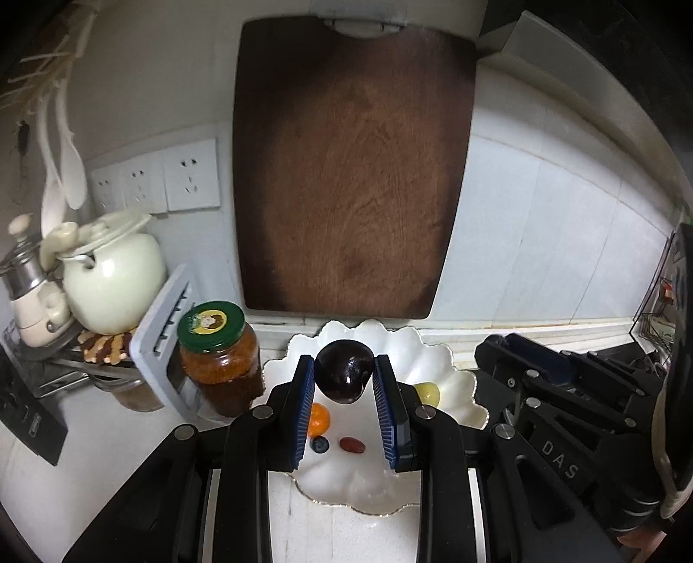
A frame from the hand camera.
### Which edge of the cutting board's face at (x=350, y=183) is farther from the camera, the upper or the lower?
the lower edge

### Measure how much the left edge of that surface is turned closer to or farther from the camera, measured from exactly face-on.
2 degrees closer to the camera

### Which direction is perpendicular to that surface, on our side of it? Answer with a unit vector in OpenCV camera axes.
x=0.01, y=0.51, z=-0.86

